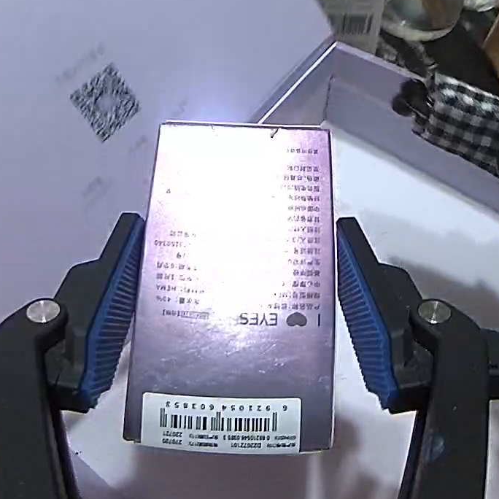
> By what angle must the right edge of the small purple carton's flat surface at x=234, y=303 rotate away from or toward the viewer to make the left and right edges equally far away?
turn it 1° toward the viewer
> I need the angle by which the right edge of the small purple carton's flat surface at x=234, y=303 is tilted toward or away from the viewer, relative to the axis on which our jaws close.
0°
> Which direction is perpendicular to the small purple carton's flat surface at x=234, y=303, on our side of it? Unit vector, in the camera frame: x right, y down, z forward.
x=0.05, y=-0.24, z=-0.97
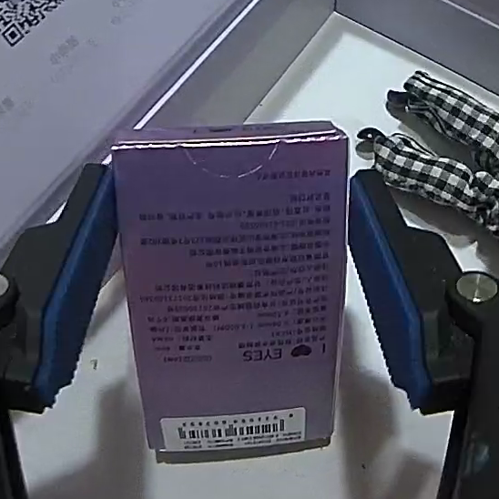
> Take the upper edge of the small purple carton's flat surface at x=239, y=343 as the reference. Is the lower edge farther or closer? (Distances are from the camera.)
farther
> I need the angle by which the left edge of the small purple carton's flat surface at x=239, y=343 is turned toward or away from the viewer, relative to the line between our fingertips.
3° toward
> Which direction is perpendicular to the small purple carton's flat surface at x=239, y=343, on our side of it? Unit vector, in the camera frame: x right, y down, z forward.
x=0.11, y=0.49, z=-0.86
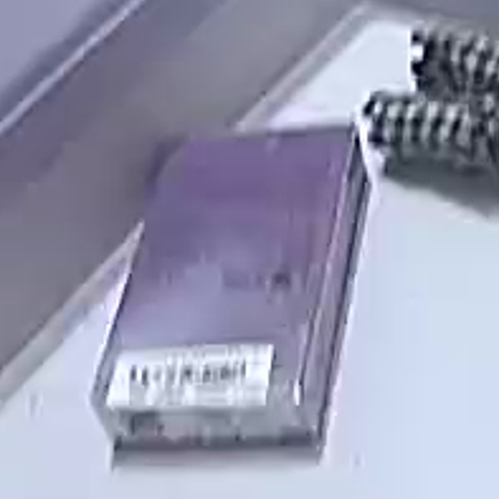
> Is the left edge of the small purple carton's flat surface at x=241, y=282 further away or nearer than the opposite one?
further away
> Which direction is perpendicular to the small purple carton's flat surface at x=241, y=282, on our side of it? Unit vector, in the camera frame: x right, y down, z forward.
x=-0.25, y=-0.70, z=-0.67
